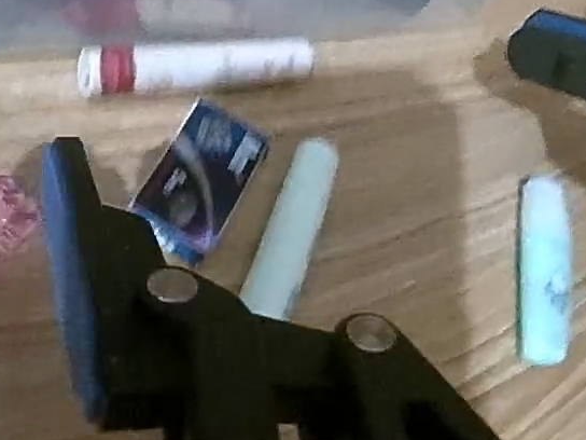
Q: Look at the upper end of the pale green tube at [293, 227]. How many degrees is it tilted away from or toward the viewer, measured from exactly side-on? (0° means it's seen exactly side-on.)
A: 36° away from the viewer
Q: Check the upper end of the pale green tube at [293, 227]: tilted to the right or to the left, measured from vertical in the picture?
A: To the right
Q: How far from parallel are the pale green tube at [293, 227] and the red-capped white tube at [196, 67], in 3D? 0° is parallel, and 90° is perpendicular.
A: 50°
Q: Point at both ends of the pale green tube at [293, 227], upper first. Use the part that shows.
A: [321, 137] and [259, 315]
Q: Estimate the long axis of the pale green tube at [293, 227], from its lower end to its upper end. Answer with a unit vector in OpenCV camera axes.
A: x=0.25, y=-0.78, z=0.58
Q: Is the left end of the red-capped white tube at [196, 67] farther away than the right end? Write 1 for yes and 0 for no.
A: 0
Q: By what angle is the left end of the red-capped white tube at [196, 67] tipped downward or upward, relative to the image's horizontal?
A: 5° downward
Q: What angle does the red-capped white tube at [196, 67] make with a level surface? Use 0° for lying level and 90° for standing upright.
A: 0°
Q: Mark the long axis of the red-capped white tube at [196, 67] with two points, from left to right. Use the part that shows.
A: [75, 75] and [316, 56]
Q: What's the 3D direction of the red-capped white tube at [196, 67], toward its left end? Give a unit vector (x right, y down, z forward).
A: x=-0.82, y=0.15, z=-0.55
